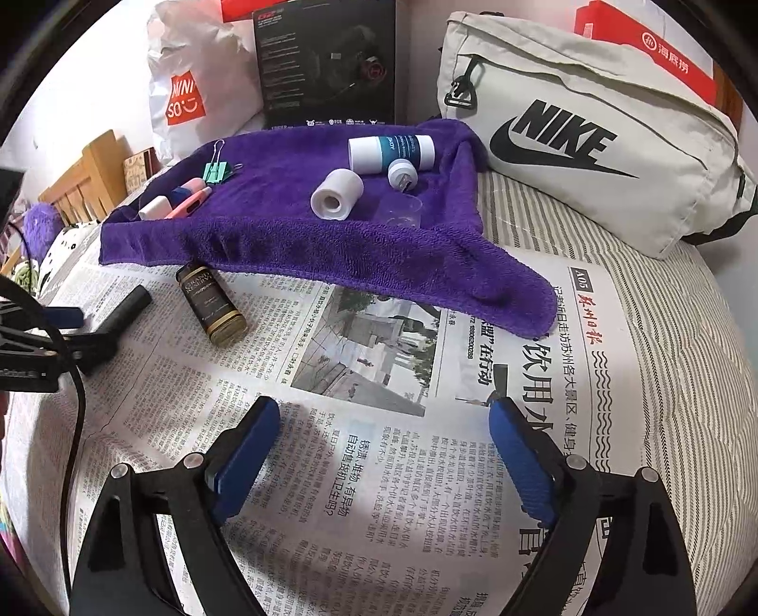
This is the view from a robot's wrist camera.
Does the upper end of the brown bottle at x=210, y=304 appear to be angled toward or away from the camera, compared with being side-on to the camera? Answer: Away
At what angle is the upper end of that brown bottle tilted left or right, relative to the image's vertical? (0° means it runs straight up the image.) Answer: 31° left
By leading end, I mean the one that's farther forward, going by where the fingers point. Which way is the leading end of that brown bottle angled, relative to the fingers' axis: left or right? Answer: Left
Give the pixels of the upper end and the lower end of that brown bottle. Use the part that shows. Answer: x=187, y=263 and x=234, y=343
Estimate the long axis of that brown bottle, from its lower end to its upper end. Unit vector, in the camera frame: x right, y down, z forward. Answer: x=-0.70, y=-0.55, z=0.45
